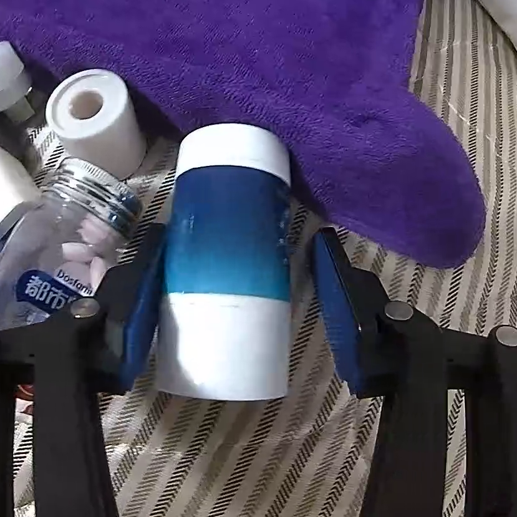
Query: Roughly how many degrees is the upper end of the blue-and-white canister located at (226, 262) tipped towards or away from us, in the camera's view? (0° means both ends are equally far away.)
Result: 11° away
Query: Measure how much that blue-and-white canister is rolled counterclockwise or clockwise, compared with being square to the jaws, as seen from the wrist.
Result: 0°
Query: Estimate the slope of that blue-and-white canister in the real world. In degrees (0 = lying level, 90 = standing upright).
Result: 2°
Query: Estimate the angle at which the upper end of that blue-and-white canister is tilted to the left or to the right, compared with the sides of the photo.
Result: 1° right
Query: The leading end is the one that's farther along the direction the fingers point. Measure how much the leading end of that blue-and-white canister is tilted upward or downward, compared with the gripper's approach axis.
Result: 47° up
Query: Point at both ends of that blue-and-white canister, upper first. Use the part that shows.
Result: (229, 123) and (224, 400)
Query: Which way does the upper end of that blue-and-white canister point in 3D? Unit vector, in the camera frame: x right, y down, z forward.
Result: x=-0.01, y=-0.98, z=0.19
